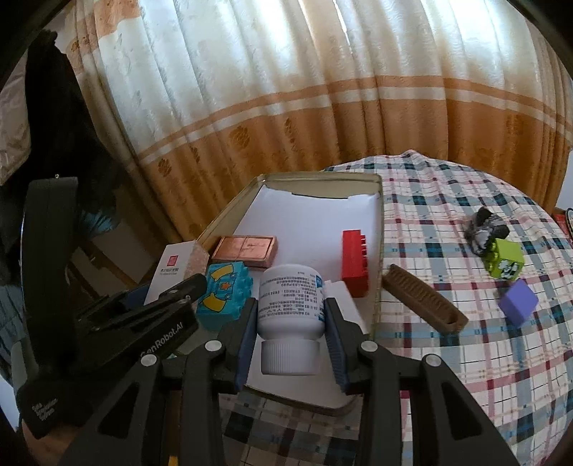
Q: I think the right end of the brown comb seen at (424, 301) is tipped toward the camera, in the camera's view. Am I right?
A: Yep
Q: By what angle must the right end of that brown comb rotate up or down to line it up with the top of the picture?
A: Turn it 37° up
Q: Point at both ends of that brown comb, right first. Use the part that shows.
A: (462, 330) and (385, 272)
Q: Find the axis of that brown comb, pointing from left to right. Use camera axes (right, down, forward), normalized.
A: (0.50, 0.41, -0.76)
